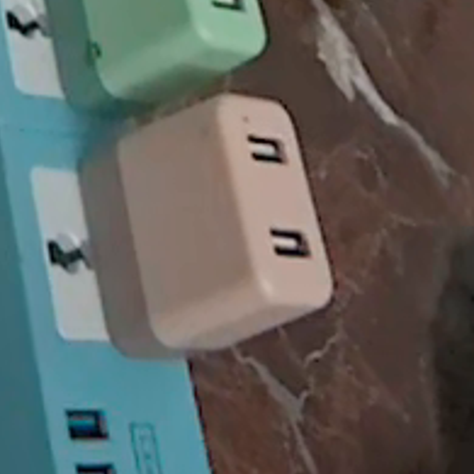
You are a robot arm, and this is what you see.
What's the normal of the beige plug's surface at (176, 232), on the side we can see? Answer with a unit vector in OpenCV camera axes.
[-0.62, -0.02, -0.78]
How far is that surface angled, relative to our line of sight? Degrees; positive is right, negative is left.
-40
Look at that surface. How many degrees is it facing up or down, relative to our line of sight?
up by 2 degrees
